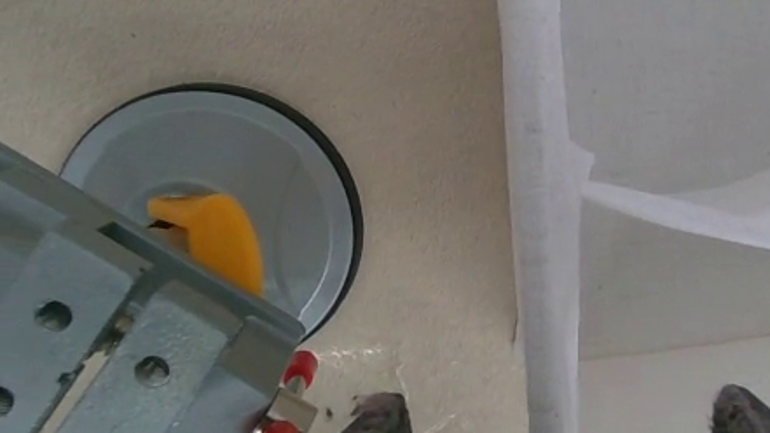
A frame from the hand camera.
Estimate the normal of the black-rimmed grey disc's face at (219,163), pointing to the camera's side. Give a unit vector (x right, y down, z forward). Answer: (-0.12, 0.11, -0.99)
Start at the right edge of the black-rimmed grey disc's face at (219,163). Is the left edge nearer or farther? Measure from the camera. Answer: farther
